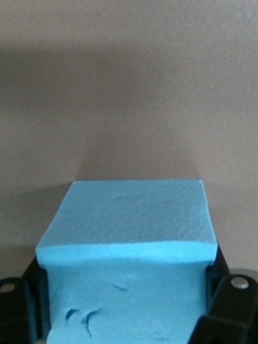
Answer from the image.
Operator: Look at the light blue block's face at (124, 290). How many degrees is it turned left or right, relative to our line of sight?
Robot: Left by 3°
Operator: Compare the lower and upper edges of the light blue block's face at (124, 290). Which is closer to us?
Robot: Upper
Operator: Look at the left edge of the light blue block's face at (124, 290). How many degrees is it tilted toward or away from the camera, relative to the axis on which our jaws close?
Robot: Toward by 1°
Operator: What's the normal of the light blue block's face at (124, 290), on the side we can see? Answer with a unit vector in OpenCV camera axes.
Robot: [-0.04, 0.26, -0.97]
